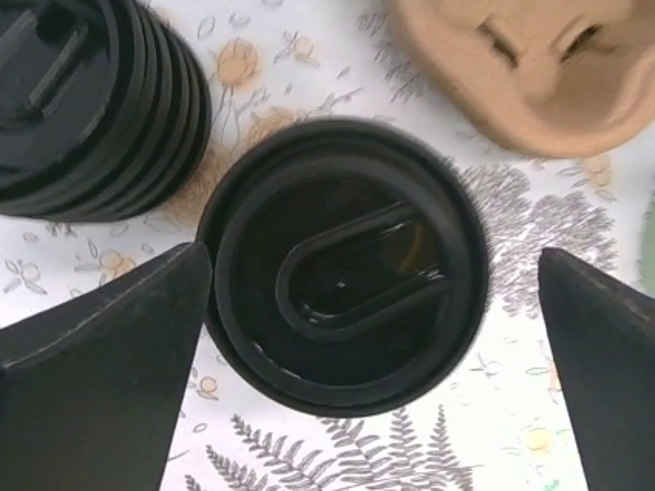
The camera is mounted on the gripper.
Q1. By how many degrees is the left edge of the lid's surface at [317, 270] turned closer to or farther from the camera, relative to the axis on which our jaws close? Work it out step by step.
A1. Normal (right, down, forward): x=-0.06, y=0.20, z=-0.98
Line between the fingertips: x=1.00, y=0.01, z=-0.09
Result: 2° closer.

